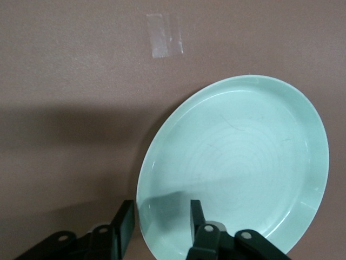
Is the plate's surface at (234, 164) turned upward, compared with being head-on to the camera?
No
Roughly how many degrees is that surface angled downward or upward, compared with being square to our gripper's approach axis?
Down by 7°
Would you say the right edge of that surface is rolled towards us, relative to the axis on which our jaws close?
No
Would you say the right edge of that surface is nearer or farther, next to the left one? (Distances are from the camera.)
Farther
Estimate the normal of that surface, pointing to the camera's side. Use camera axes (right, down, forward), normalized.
x=0.27, y=0.19, z=-0.94
